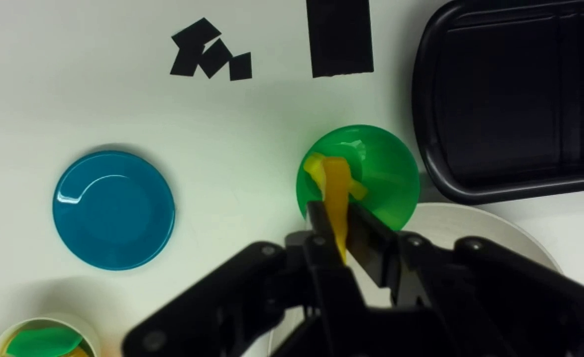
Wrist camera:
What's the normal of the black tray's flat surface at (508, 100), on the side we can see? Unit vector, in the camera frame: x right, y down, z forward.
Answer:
[0.06, 0.11, -0.99]
